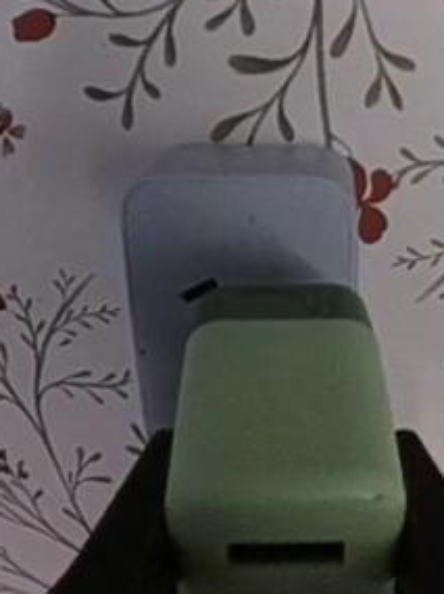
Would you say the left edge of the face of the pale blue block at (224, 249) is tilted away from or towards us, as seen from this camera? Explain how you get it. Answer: Normal (right, down, forward): [-0.17, 0.42, -0.89]
Result: Away
